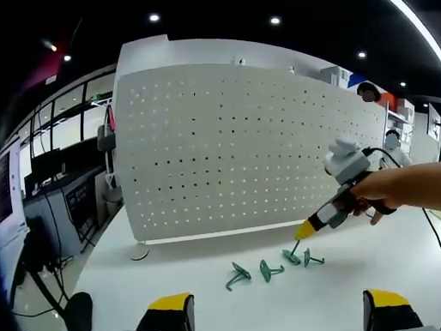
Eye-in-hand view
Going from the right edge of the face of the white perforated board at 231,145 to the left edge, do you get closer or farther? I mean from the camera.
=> closer
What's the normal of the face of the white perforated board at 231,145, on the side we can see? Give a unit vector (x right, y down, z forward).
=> [0.12, 0.19, -0.97]
